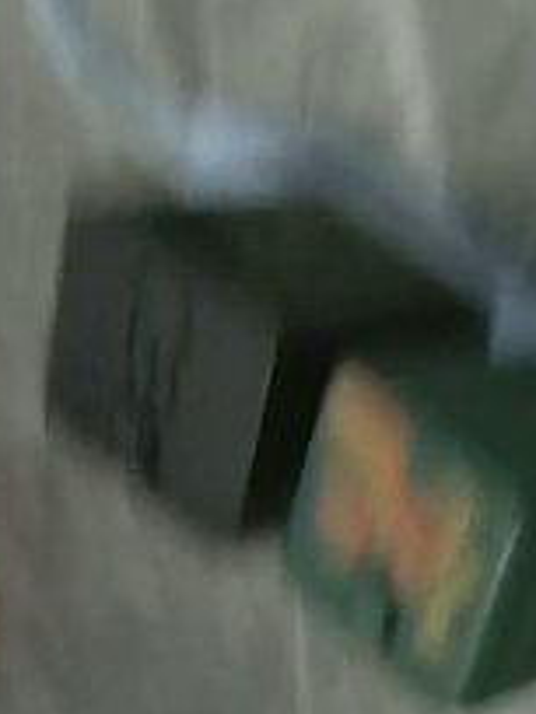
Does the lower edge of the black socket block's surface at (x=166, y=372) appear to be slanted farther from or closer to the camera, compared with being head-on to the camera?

Farther from the camera.

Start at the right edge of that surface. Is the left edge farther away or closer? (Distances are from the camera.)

Farther away.

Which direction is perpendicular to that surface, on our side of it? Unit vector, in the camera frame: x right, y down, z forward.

(-0.77, 0.16, -0.62)

